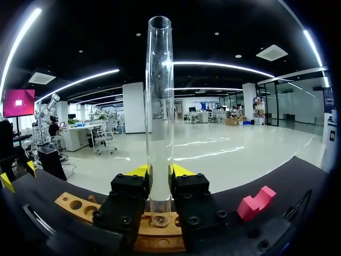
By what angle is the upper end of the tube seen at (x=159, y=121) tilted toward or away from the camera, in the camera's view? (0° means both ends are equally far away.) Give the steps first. Ends: upper (x=159, y=16); lower (x=162, y=226)
Axis, lower to upper (right, down, forward): (-0.01, -0.99, -0.10)
Result: 7° toward.
